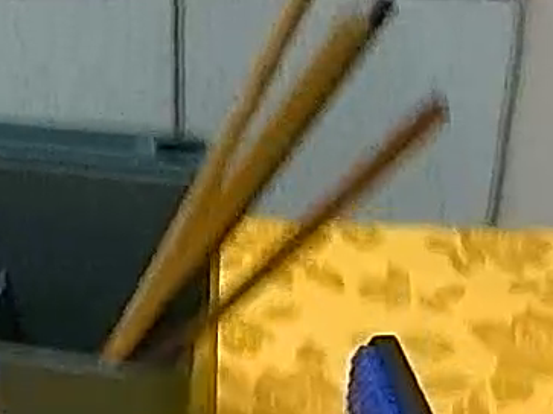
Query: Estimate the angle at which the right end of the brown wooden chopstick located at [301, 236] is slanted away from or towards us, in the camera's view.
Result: Towards us by 40°
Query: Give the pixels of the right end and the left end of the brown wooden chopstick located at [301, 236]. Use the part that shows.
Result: [445, 101] and [153, 366]
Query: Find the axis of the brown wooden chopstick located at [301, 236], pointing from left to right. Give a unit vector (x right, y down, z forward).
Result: (0.57, -0.55, -0.61)
